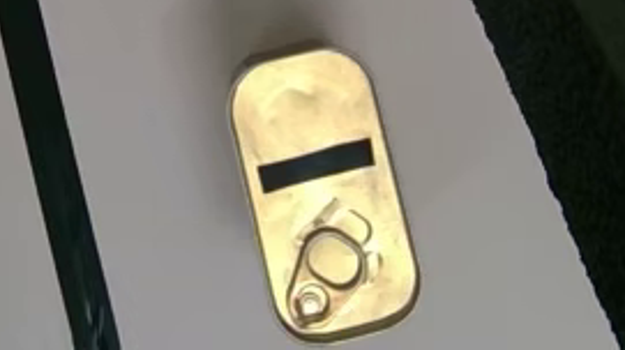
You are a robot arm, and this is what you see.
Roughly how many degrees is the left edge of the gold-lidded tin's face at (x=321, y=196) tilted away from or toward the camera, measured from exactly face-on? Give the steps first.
Normal (right, down, forward): x=0.10, y=0.24, z=-0.97
Result: toward by 6°
